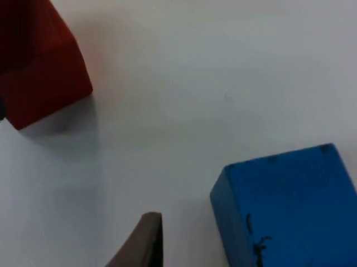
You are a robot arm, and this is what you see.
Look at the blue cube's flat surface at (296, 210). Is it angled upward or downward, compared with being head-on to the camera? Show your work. Normal (right, down, forward): (0.05, -0.43, -0.90)
Result: Up.
